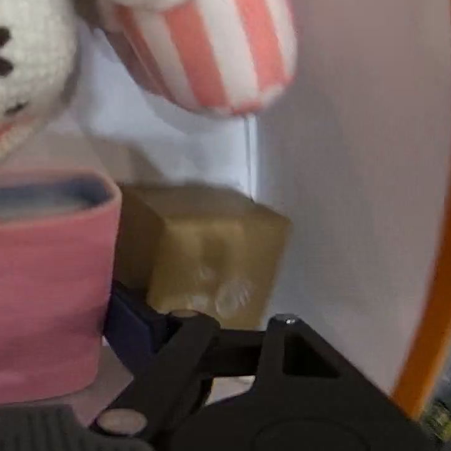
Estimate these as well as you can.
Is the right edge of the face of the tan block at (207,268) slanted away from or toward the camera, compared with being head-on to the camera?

away

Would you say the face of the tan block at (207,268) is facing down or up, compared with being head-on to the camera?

down

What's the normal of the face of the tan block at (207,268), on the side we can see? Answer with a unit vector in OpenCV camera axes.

[0.43, 0.35, -0.83]

